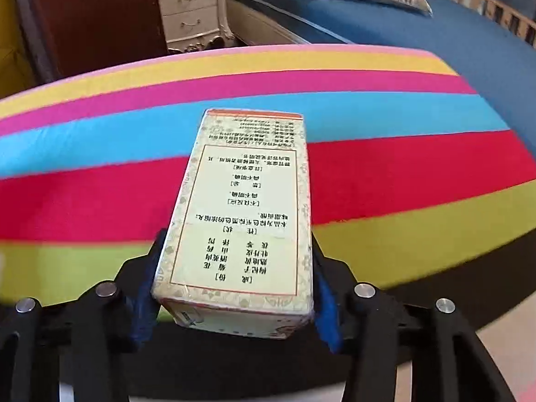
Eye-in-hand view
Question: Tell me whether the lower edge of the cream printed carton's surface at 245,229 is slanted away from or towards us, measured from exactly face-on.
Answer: Towards

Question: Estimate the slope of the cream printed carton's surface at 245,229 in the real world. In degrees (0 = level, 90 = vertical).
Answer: 4 degrees

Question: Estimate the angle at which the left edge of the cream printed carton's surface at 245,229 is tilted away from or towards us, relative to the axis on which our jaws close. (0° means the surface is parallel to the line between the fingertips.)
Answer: 2 degrees away

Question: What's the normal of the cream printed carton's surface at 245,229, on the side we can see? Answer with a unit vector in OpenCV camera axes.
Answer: [0.06, -0.53, -0.84]

